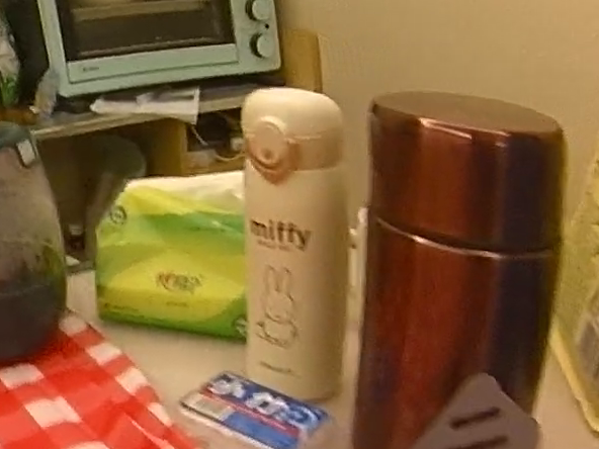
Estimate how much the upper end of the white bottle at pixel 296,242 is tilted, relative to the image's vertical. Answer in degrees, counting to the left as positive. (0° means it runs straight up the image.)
1

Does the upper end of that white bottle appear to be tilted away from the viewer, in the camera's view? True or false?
False.

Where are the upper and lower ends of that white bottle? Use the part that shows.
287,87 and 293,398

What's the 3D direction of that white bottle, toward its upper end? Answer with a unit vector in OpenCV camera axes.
[0.00, -0.95, -0.32]

